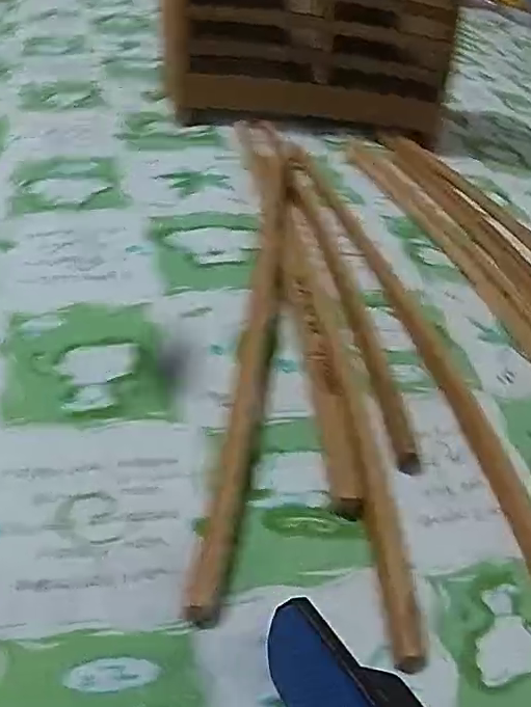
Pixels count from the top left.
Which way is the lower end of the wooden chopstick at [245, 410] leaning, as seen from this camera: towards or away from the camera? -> Towards the camera.
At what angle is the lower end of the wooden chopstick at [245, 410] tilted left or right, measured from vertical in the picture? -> 10 deg left.
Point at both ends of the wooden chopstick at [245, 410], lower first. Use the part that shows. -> [197, 624] and [275, 193]
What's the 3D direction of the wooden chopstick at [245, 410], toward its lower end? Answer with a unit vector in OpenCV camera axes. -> x=-0.10, y=0.65, z=-0.75
